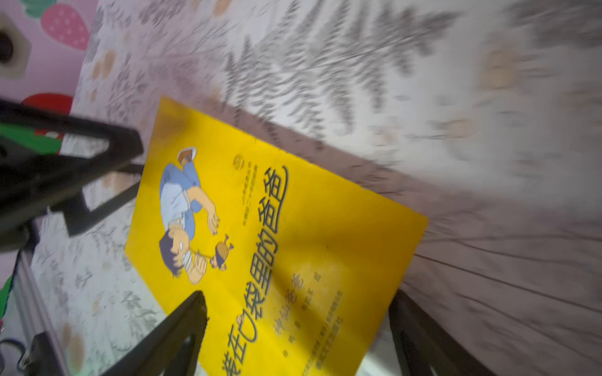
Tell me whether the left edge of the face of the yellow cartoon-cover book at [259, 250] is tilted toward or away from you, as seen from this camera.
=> away
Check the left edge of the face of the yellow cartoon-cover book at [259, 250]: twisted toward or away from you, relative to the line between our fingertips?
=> away
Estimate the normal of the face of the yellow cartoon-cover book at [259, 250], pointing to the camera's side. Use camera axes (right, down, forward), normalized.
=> x=-0.47, y=-0.05, z=-0.88
